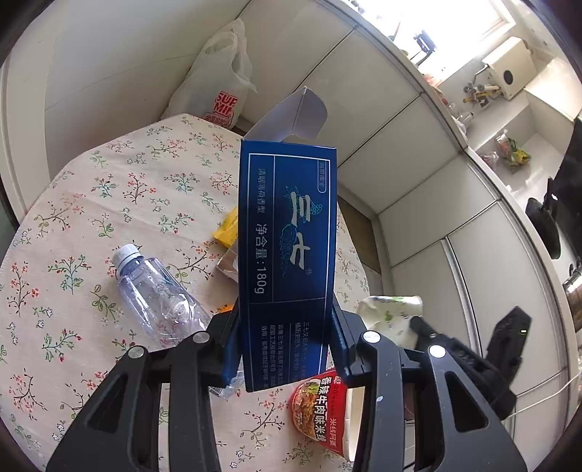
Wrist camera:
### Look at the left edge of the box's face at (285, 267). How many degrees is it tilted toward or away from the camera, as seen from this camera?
Toward the camera by 15 deg

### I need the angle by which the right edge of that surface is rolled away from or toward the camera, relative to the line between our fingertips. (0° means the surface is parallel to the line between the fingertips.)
Away from the camera by 14 deg

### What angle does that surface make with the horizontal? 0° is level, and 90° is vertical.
44 deg

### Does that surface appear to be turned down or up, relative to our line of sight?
Down

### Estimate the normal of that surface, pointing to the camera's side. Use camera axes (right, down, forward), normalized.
[0.27, 0.08, -0.96]

